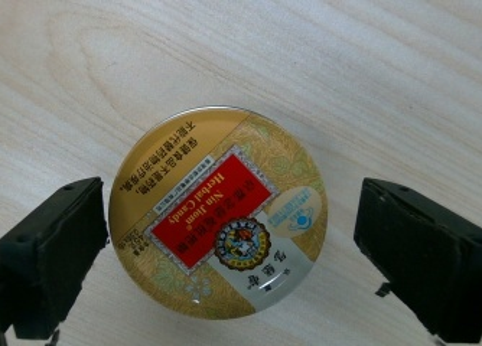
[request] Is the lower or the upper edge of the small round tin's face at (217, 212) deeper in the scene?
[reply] the lower edge
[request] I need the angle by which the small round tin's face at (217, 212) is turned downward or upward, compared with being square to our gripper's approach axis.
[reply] 9° upward
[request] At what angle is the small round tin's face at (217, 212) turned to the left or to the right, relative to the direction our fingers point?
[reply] 0°
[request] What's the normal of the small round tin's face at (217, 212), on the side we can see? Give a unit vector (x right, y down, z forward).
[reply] (0.12, 0.15, -0.98)
